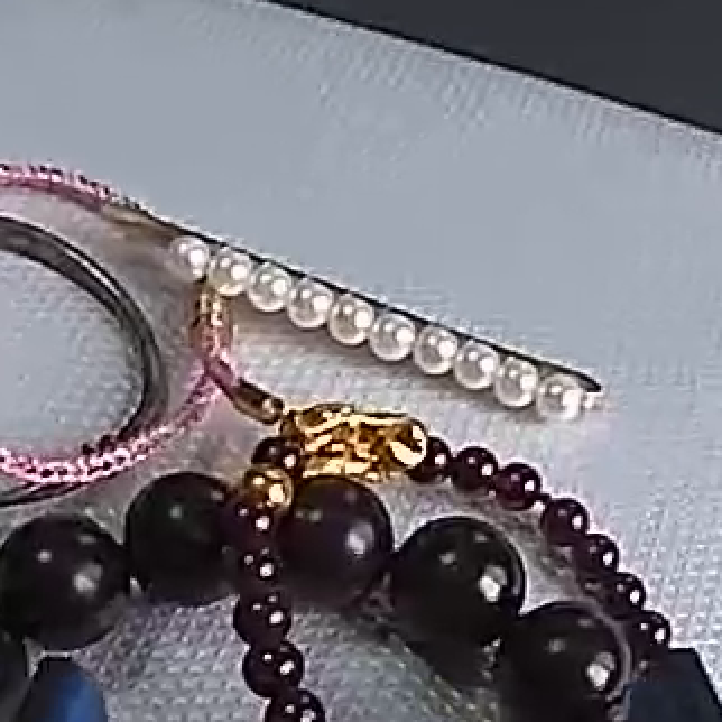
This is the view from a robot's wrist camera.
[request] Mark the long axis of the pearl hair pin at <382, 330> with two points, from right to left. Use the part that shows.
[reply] <598, 412> and <165, 249>
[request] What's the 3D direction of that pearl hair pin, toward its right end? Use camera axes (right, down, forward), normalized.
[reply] (0.93, 0.35, -0.05)
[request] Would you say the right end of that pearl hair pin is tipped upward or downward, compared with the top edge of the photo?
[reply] Down.
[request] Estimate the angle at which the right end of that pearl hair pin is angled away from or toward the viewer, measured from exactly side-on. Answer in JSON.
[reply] {"direction": "toward", "degrees": 3}
